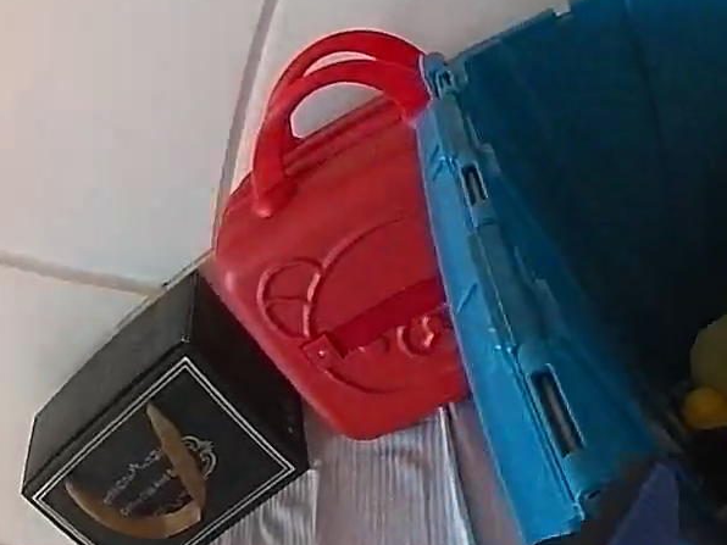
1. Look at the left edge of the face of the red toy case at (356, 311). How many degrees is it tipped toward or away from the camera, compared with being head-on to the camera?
3 degrees away from the camera.
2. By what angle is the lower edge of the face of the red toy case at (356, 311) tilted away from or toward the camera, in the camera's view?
37 degrees away from the camera.
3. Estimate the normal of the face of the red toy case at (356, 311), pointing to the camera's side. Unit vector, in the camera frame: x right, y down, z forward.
x=-0.05, y=0.55, z=-0.83
